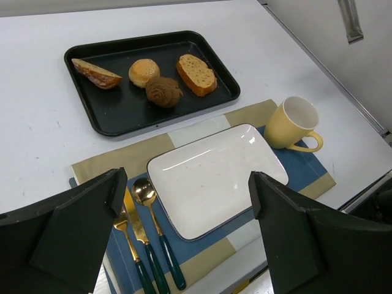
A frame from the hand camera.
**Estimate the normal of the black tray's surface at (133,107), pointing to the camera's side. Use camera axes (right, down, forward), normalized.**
[0.25, -0.49, -0.84]

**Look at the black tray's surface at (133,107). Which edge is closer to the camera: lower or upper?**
lower

